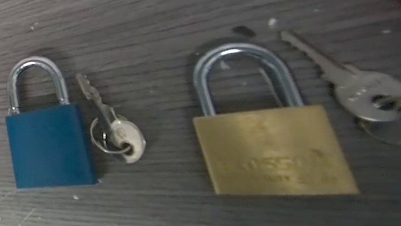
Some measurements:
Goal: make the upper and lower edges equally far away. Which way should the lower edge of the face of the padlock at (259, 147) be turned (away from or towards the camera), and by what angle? 0 degrees
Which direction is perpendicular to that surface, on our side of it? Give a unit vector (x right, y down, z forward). (0.07, -0.05, -1.00)
